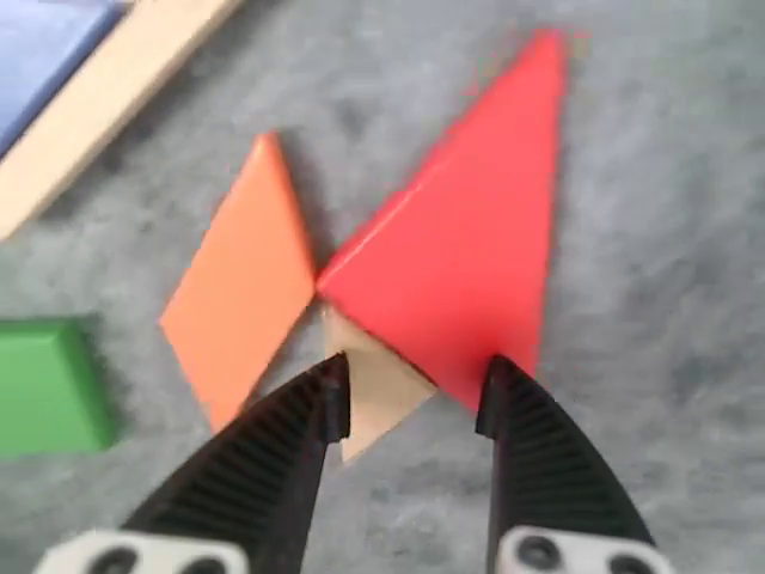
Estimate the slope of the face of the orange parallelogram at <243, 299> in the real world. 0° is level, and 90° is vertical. 2°
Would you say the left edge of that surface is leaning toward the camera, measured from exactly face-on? no
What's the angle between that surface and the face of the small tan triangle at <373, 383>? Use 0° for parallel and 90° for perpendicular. 3°
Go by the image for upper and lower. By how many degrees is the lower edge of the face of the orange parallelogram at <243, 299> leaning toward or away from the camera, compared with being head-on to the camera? away by 30°
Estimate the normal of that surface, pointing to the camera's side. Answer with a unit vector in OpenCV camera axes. (-0.12, 0.45, -0.89)
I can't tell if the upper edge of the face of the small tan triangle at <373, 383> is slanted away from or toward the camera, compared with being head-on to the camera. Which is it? toward
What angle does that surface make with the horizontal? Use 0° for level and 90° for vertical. 2°
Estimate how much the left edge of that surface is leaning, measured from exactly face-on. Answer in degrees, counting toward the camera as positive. -7
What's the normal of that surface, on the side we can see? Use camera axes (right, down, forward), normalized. (-0.09, 0.41, -0.91)
